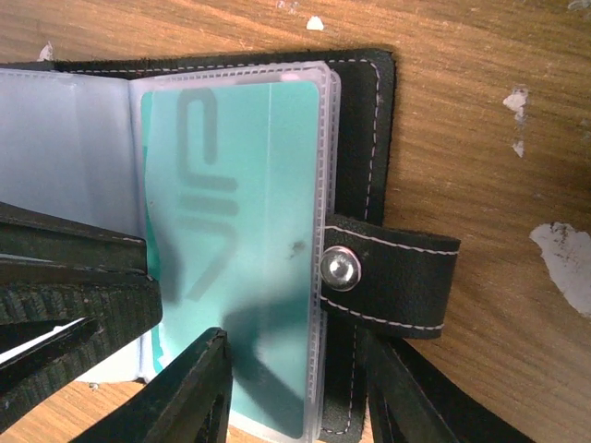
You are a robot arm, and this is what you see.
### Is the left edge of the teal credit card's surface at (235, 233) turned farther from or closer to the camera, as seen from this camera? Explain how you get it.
Normal (right, down, forward): (-0.41, 0.17, -0.90)
Result: farther

